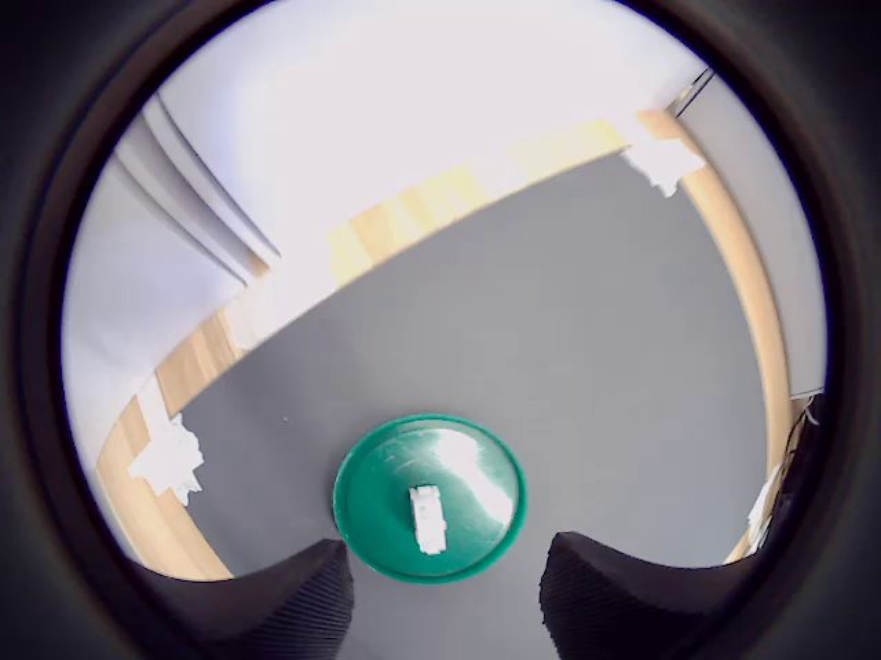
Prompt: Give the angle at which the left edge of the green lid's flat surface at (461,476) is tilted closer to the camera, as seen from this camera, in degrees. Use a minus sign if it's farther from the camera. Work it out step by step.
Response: Normal (right, down, forward): [0.07, -0.15, -0.99]
Result: 7

